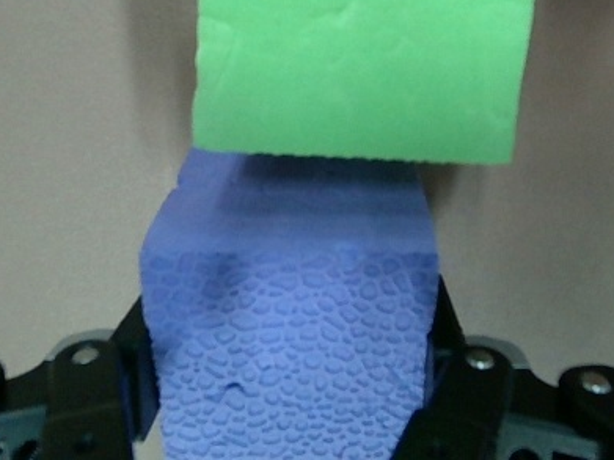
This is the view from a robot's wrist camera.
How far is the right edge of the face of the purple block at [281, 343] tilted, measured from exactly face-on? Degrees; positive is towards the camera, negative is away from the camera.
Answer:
5
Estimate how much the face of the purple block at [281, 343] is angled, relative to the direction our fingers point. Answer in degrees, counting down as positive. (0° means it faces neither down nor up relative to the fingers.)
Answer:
10
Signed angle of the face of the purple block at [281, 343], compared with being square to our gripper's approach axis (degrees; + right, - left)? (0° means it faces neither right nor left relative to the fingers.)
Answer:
0
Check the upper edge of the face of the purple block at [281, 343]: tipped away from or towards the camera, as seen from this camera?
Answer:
towards
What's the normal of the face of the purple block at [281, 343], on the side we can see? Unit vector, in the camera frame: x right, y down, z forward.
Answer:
(-0.04, 0.47, -0.88)
